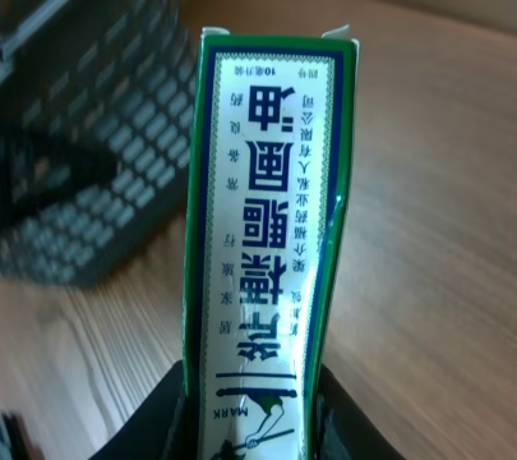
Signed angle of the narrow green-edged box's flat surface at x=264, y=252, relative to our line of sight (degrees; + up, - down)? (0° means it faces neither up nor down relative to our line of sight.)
-6
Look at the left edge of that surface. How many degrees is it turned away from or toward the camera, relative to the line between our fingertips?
0°
